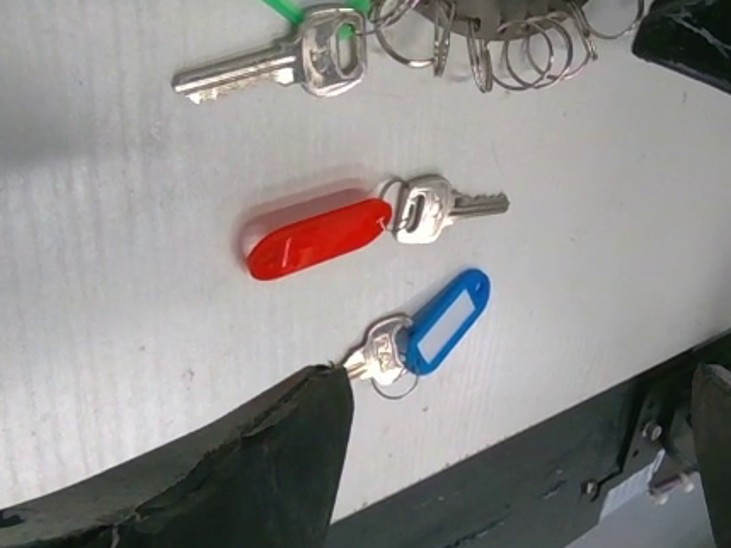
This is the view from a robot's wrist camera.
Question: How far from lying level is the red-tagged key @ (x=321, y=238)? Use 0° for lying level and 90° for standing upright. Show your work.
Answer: Ends: left (x=247, y=266); right (x=392, y=211)
Axis, right to left (right, down, forward): [-0.83, 0.36, -0.43]
Up: [0.56, 0.44, -0.70]
Result: 1 degree

